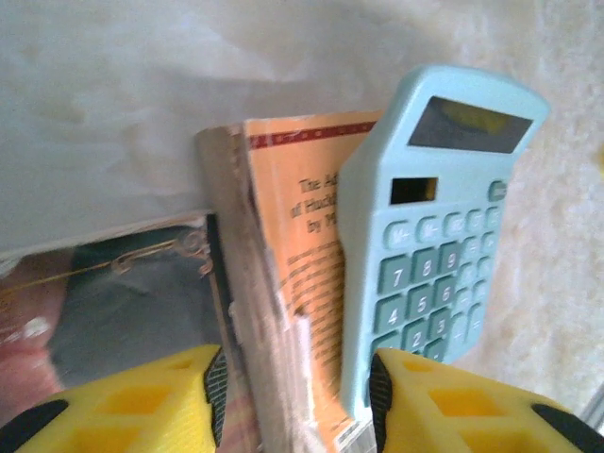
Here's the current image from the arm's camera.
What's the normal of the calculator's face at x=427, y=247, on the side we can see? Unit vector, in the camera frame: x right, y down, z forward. [0.64, 0.19, -0.75]
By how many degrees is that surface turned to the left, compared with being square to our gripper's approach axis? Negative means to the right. -40
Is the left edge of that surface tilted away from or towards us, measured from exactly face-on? towards us
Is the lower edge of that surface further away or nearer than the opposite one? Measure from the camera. further away
